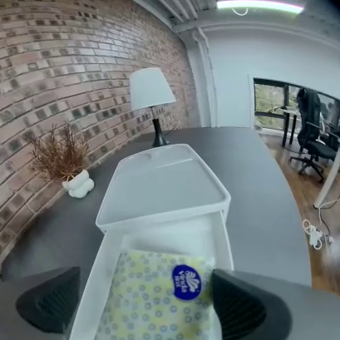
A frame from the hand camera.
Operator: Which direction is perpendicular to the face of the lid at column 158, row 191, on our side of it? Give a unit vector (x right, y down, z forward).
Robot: (-0.15, -0.87, -0.48)
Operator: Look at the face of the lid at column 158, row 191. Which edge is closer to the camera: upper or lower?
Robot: lower
